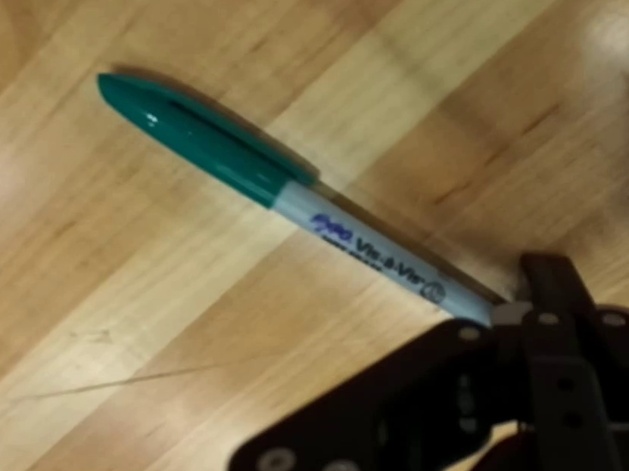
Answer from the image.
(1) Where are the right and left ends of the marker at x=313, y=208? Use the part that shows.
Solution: x=488, y=324 and x=102, y=70
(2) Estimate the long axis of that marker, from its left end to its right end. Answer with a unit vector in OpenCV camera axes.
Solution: [0.83, 0.55, 0.07]
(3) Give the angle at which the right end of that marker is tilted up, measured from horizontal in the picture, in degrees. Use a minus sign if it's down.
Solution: -33
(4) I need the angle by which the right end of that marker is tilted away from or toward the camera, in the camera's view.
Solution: 3° away from the camera
